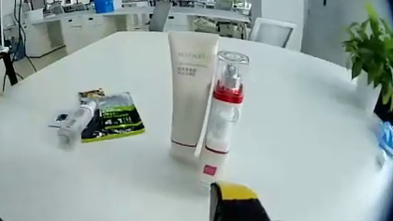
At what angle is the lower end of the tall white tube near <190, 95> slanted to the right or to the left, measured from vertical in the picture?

5° to the left.

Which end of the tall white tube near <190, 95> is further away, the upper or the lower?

The lower end.

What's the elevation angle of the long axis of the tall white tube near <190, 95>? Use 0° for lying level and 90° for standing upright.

87°.

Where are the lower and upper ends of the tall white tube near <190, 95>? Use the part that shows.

<182, 158> and <193, 32>

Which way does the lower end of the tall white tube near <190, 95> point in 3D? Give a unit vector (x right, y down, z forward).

[-0.12, 0.87, 0.49]

